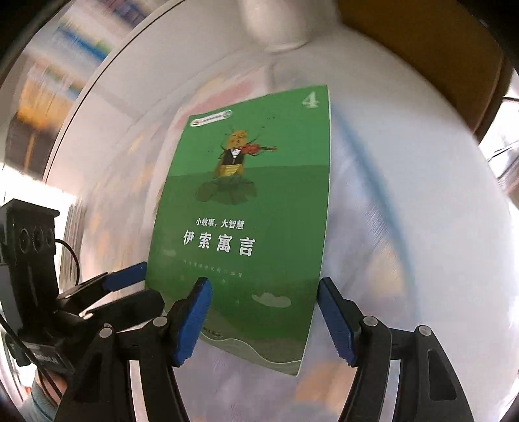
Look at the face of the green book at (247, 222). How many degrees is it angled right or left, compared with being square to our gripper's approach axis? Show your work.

Normal (right, down, forward): (-0.42, -0.30, -0.86)
Fingers: (0.00, -0.18, 0.98)
Result: 28 degrees left

